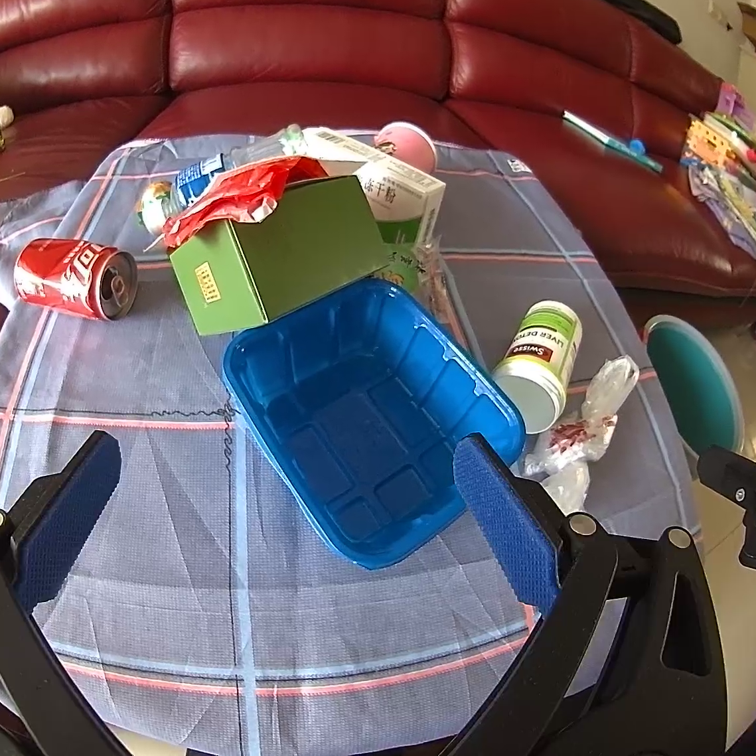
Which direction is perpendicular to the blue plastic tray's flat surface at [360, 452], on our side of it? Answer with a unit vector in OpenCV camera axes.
[0.18, -0.53, -0.83]
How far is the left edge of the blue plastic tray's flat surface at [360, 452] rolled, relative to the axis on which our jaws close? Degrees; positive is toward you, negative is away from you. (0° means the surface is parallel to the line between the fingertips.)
-1
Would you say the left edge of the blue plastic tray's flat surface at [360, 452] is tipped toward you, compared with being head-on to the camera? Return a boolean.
true
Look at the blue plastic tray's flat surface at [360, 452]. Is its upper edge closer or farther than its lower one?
farther
